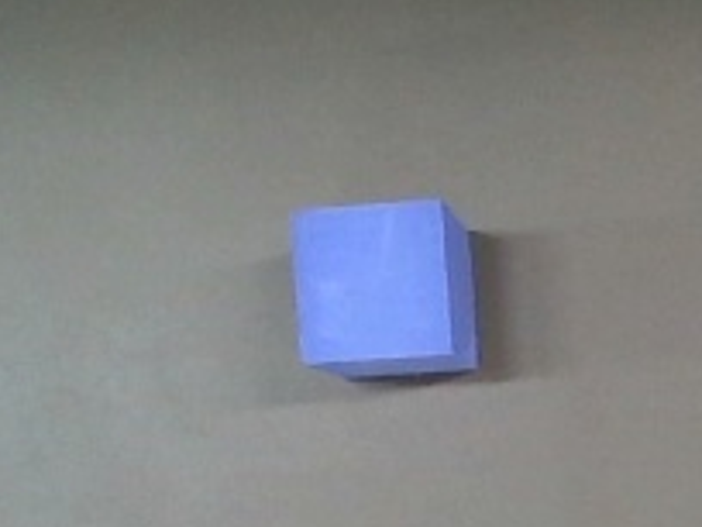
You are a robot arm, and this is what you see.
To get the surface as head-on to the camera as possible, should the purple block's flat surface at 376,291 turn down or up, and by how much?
Turn it 6° down.
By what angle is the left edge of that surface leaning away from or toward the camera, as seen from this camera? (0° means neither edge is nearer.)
11° away.
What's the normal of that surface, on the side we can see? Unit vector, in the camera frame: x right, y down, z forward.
x=-0.20, y=-0.13, z=-0.97
